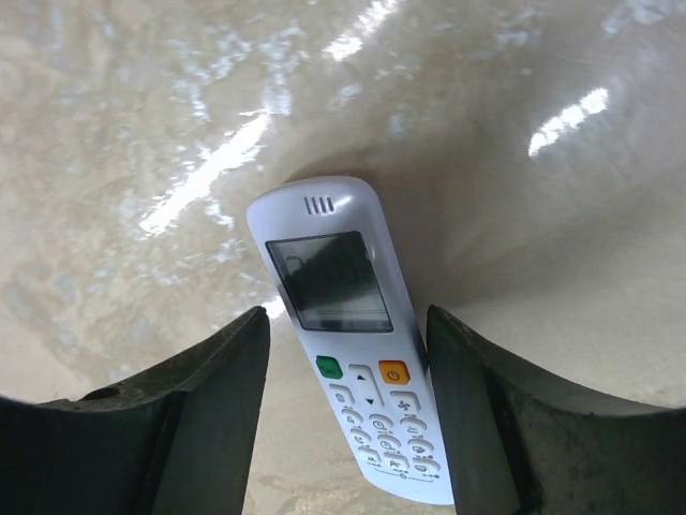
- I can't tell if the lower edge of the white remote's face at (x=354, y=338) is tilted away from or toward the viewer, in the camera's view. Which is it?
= Away
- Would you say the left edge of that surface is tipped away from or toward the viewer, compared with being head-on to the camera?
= Away
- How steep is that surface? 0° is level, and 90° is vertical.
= 9 deg
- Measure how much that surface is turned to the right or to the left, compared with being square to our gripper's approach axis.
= Left by 20 deg
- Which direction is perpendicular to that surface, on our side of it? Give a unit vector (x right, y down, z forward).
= (-0.35, 0.48, -0.80)
